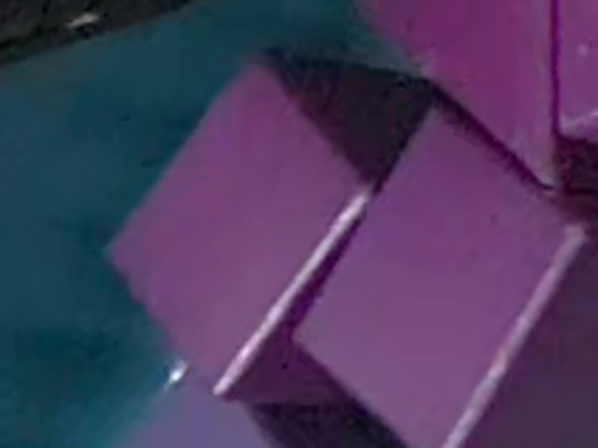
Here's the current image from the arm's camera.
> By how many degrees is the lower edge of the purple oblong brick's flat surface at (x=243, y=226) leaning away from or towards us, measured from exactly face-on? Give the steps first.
Normal (right, down, forward): (-0.77, -0.07, -0.63)
Result: 7 deg towards.
